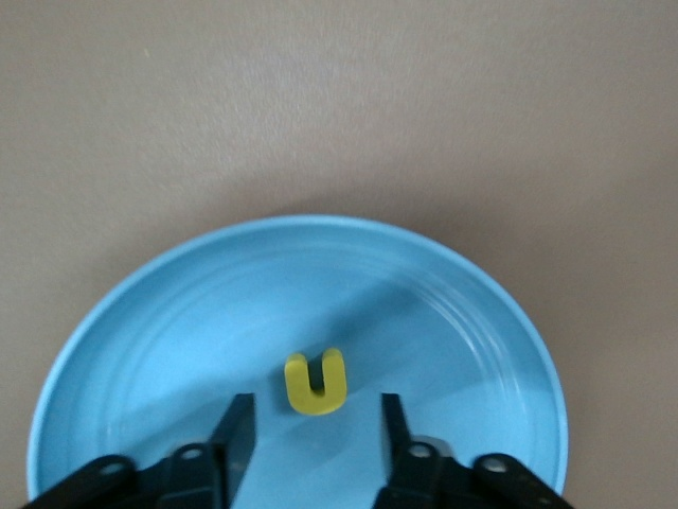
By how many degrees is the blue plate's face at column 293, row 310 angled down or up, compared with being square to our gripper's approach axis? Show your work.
Normal (right, down, forward): x=0.08, y=0.18, z=-0.98
Fingers: x=0.01, y=-0.08, z=1.00
Result: 6° down
